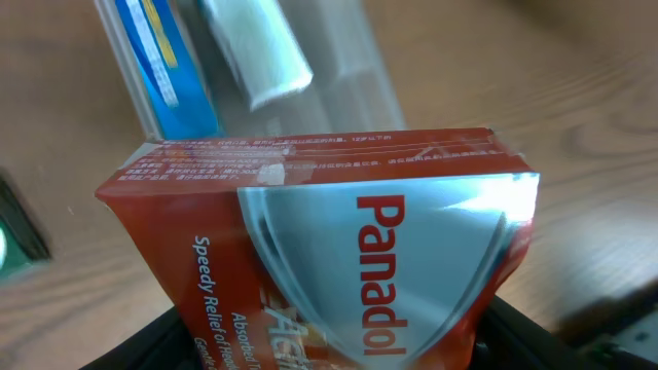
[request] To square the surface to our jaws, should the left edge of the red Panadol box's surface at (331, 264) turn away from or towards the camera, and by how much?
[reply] turn it 1° away from the camera
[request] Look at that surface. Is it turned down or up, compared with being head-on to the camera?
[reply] down
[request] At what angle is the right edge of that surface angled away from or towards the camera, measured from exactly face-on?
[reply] 1° away
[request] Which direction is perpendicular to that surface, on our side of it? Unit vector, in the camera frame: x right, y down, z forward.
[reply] [0.00, 0.41, -0.91]
